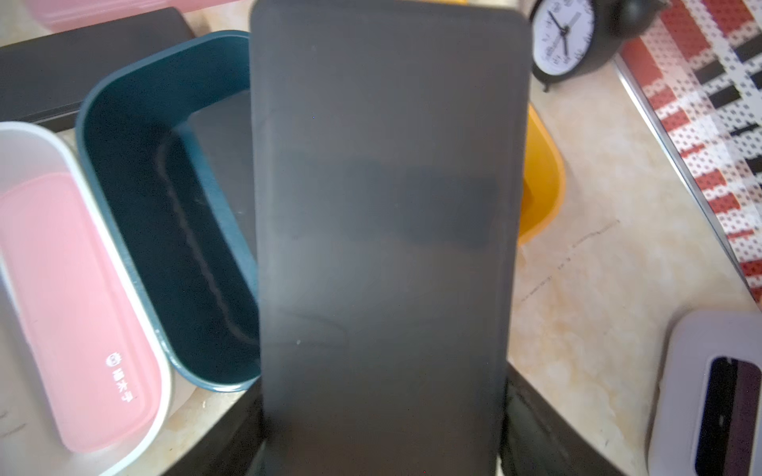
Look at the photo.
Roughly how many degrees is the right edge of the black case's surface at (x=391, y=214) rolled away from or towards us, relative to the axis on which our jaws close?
away from us by 4 degrees
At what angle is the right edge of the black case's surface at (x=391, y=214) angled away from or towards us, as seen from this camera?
away from us by 6 degrees
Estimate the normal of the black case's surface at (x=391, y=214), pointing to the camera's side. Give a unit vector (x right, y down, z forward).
[0.06, 0.13, -0.99]
